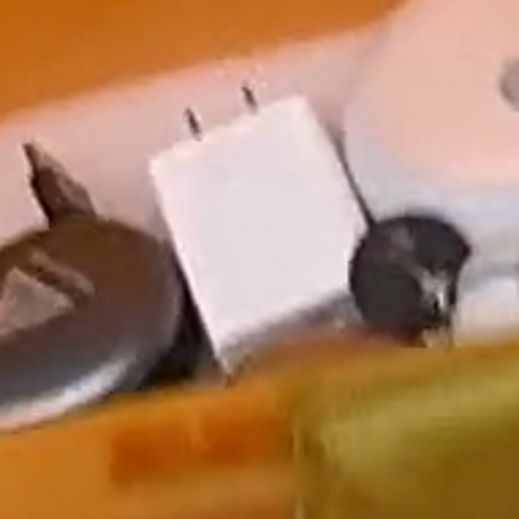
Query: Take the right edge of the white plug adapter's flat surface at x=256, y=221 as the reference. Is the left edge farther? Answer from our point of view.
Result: Yep.
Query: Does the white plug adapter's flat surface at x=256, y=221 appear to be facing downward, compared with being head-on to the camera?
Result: Nope.
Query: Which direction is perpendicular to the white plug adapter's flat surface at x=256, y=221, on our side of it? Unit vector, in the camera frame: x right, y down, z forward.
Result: x=-0.28, y=-0.50, z=-0.82
